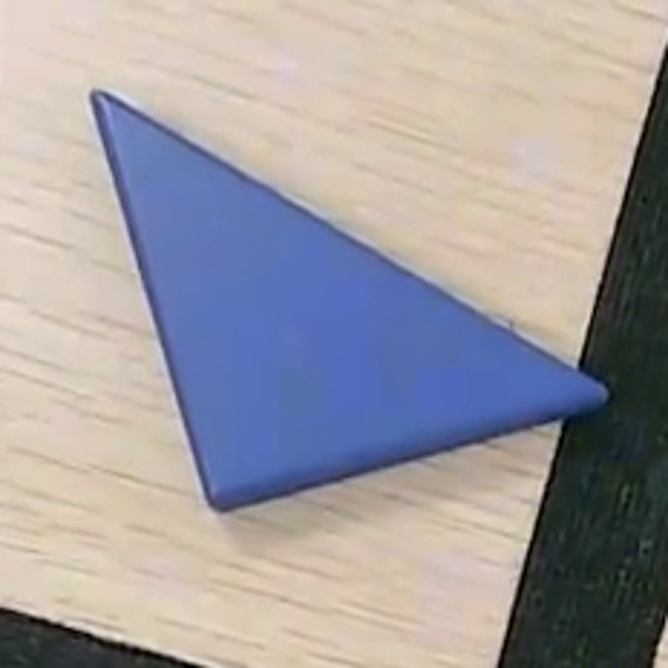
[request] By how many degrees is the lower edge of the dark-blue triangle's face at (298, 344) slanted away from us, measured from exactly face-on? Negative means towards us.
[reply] -13
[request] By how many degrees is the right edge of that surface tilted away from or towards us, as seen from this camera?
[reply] 2° towards us.
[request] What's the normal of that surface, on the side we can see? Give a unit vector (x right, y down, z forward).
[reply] [0.00, -0.23, -0.97]
